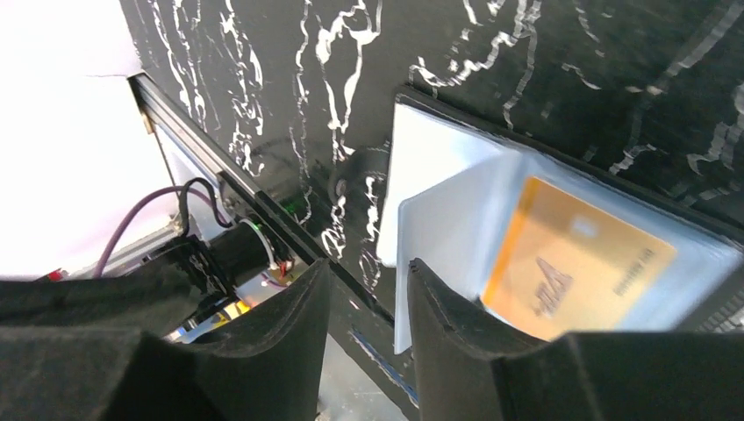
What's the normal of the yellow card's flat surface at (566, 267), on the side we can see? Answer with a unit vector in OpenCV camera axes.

x=-0.72, y=0.44, z=-0.53

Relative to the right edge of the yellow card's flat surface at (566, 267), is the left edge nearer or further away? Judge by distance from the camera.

Further away.

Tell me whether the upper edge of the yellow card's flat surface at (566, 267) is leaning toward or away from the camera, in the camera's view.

Toward.

